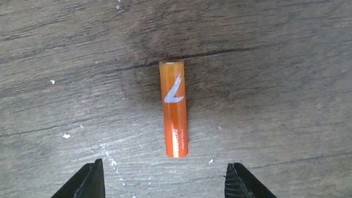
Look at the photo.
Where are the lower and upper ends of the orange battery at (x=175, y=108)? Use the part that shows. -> (x=179, y=157) and (x=171, y=61)
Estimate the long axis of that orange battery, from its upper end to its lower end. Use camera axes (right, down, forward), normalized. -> x=0.08, y=0.96, z=0.28
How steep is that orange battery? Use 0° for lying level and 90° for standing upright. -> 2°.
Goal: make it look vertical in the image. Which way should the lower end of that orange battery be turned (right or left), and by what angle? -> Turn it left by 5°.
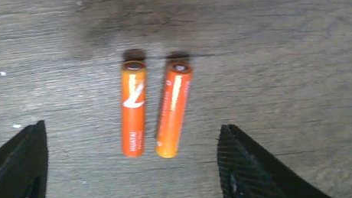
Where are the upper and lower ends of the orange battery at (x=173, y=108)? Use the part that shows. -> (x=181, y=61) and (x=164, y=157)
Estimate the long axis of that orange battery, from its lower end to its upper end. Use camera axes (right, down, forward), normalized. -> x=0.16, y=-0.81, z=-0.56
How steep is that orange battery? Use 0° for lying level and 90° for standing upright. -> 2°.
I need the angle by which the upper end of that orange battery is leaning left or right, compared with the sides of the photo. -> Right by 10°.
